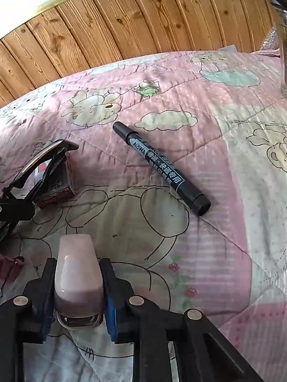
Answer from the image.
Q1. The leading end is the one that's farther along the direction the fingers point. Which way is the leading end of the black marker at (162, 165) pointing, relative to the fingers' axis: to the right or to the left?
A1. To the left.

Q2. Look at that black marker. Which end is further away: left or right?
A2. The left end.

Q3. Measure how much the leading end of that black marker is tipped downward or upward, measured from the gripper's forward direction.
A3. 32 deg upward.

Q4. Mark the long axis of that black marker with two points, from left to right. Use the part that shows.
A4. (113, 123) and (206, 212)

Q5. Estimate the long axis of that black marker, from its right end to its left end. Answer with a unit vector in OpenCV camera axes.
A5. x=-0.51, y=-0.62, z=0.60

